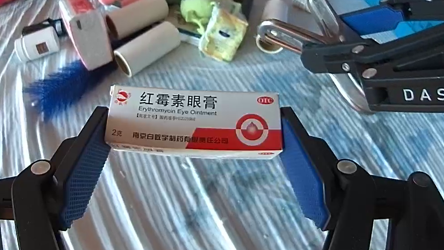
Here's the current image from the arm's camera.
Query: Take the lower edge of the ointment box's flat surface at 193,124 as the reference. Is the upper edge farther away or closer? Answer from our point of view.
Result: Farther away
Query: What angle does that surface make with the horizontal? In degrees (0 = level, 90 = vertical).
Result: 17 degrees
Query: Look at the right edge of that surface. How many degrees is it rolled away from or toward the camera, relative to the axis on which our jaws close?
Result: Toward by 2 degrees
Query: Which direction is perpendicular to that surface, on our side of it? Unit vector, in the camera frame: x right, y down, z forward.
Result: (0.07, -0.24, -0.97)
